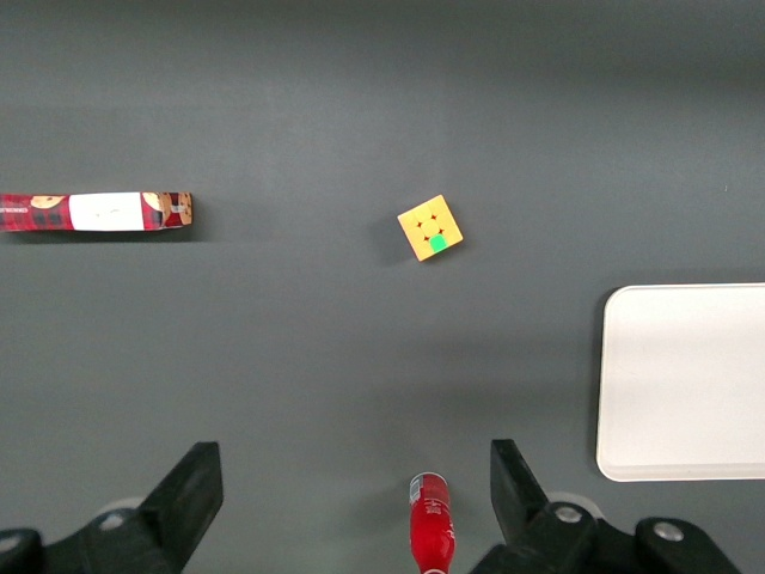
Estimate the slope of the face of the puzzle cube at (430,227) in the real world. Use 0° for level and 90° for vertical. 2°.
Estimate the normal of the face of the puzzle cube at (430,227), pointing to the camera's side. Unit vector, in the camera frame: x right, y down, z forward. x=-0.01, y=0.12, z=-0.99
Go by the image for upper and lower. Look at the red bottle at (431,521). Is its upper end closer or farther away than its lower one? Farther away.
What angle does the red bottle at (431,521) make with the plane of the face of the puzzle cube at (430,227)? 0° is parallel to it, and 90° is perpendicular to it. 83°.
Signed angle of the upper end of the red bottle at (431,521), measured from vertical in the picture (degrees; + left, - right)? 3
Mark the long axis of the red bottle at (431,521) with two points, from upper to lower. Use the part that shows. (428,472) and (433,573)
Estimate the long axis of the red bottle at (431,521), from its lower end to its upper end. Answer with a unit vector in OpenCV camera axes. x=0.07, y=-0.21, z=0.98
